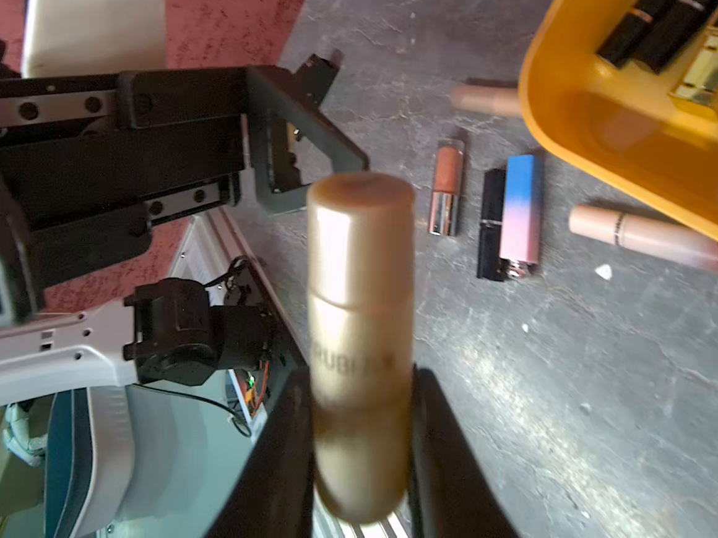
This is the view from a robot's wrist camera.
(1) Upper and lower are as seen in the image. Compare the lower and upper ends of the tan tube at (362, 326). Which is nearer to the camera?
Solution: upper
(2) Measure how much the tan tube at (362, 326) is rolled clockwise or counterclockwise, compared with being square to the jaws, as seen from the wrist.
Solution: 1 deg clockwise
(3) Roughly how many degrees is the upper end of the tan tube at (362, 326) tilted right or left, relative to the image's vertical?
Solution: 2 deg right
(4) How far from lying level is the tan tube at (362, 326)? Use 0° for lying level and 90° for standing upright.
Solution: 20 deg
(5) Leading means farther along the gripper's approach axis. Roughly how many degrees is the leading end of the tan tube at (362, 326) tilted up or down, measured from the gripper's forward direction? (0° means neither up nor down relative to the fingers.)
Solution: 74 deg up
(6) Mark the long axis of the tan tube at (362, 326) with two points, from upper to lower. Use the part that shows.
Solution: (367, 172) and (355, 523)
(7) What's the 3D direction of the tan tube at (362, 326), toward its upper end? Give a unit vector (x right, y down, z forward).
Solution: [0.03, -0.91, -0.41]
